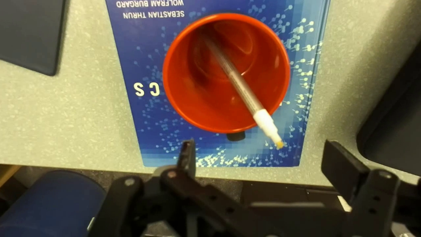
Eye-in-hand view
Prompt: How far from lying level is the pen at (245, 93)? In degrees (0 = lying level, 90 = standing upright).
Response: 49°

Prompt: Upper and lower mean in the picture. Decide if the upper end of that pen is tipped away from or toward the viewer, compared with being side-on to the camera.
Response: Away

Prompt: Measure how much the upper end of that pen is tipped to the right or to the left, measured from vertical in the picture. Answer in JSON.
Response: {"direction": "left", "degrees": 34}

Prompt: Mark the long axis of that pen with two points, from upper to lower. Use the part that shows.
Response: (208, 37) and (281, 147)

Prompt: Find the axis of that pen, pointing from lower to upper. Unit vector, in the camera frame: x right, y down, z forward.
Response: [-0.44, -0.79, 0.43]

